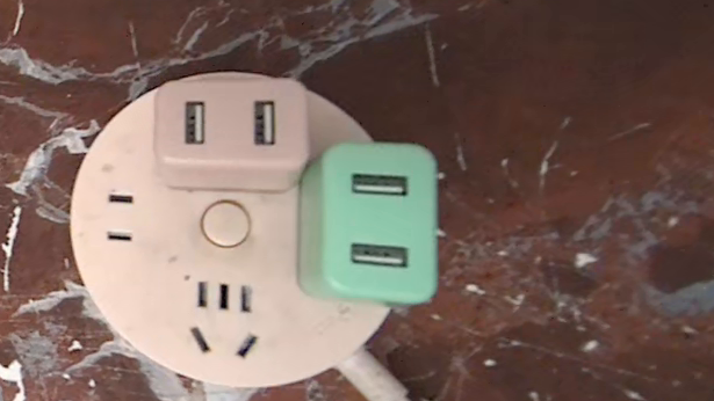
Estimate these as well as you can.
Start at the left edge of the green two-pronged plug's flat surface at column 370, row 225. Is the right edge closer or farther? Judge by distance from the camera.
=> farther
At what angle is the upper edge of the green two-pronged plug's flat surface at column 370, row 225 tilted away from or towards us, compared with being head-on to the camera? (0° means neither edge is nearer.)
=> away by 5 deg
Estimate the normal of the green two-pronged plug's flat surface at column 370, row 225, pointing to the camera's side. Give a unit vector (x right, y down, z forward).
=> x=0.18, y=-0.11, z=-0.98
